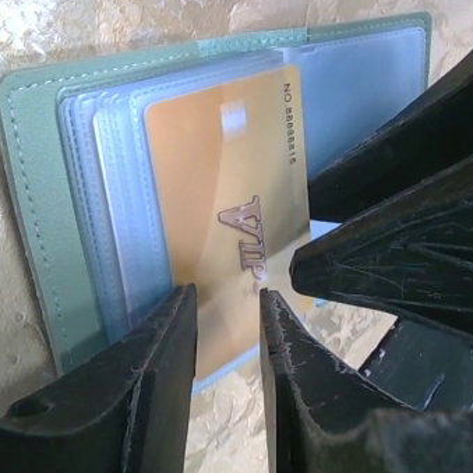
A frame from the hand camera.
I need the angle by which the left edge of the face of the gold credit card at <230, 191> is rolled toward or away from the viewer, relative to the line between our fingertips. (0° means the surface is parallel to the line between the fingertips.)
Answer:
40 degrees toward.
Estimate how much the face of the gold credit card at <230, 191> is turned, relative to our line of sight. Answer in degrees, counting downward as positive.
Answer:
14
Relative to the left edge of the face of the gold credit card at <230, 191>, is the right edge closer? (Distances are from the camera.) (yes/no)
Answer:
No.
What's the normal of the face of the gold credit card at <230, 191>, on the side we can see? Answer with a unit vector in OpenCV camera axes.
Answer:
x=0.63, y=0.25, z=-0.73
